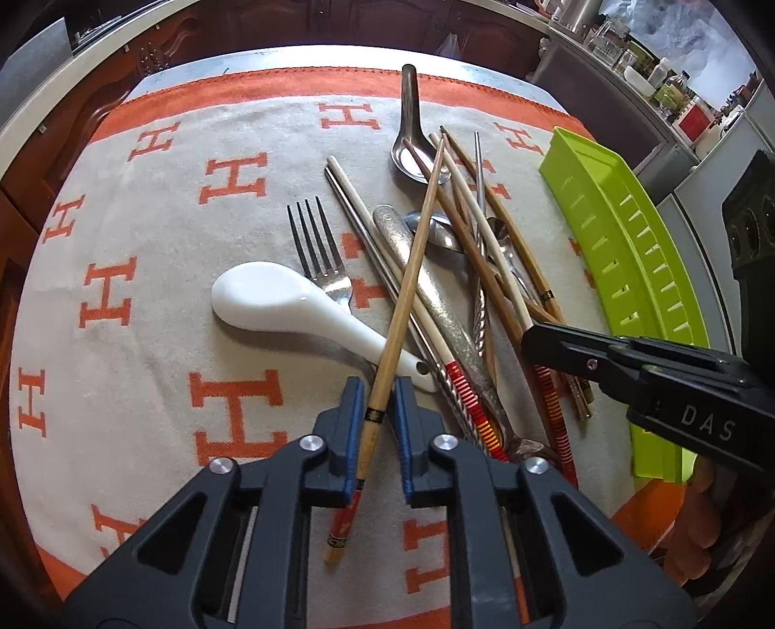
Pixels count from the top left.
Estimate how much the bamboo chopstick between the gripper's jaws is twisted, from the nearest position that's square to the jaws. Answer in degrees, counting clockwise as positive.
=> 18
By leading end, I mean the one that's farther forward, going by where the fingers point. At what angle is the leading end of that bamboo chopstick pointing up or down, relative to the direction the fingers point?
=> up by 53°
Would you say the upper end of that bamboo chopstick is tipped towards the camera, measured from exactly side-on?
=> no
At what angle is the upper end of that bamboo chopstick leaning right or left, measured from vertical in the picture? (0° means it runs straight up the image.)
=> right by 14°
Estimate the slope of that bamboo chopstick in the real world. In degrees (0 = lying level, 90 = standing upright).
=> 3°
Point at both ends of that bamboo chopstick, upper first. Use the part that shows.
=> (442, 140) and (346, 521)
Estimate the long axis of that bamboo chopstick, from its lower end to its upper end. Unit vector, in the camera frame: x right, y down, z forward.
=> (0.24, -0.91, 0.34)
